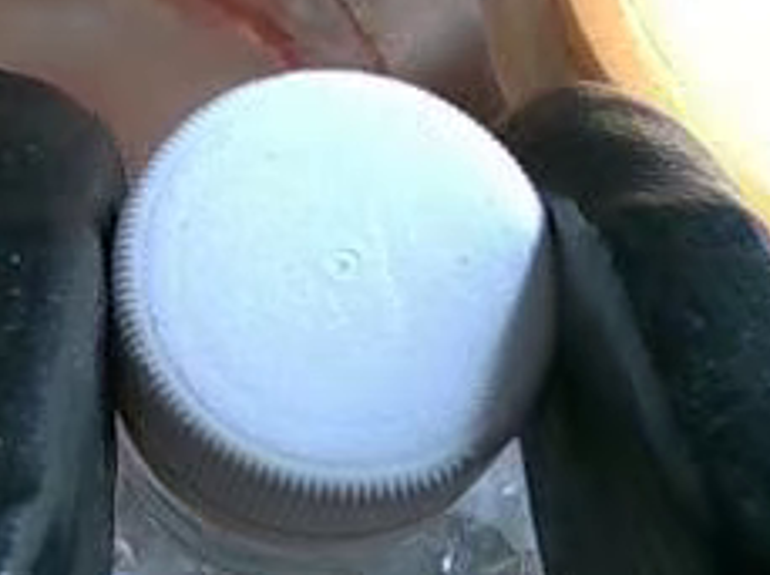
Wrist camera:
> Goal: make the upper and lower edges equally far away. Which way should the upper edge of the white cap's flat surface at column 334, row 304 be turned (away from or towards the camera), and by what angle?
Turn it 21 degrees towards the camera.
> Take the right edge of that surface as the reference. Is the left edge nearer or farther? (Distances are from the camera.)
Nearer.
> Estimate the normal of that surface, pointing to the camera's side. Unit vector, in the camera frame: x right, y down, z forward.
[0.21, -0.37, -0.91]
